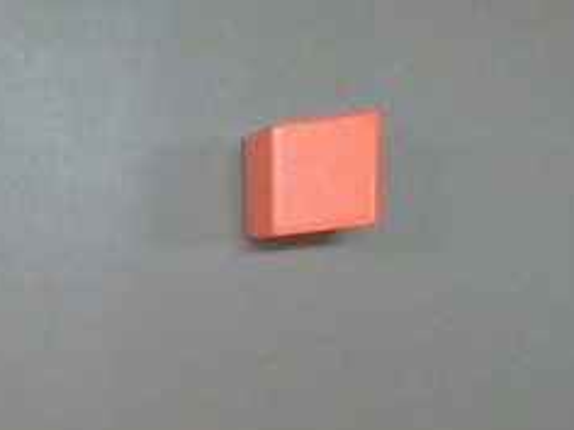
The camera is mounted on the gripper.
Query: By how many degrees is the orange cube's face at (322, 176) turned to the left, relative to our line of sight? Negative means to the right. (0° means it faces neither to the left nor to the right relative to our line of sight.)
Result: -17
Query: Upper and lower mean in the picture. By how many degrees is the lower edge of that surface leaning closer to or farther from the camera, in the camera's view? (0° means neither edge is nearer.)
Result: 2 degrees closer
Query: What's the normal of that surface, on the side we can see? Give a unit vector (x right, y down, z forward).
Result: [0.26, -0.01, -0.96]
